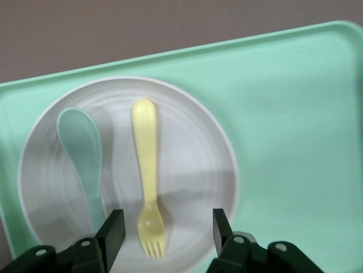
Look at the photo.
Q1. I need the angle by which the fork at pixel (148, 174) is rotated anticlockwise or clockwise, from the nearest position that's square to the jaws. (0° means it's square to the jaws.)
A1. 2° anticlockwise

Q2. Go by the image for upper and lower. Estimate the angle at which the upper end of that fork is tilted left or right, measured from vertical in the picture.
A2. 4° left

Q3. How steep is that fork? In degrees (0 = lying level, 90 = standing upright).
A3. 2°

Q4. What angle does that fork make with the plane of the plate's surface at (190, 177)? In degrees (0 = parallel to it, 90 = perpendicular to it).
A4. 2°

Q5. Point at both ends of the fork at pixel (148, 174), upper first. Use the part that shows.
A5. (143, 99) and (153, 258)

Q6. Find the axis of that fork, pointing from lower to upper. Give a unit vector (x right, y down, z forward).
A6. (-0.05, -1.00, -0.06)

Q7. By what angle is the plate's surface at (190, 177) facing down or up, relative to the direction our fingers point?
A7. 1° up

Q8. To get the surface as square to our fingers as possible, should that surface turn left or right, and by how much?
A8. turn it 1° left

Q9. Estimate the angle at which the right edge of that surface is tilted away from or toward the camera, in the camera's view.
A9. 4° away from the camera

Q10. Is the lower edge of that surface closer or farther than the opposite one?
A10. farther

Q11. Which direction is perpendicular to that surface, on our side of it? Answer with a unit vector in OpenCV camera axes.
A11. (0.02, 0.10, -0.99)

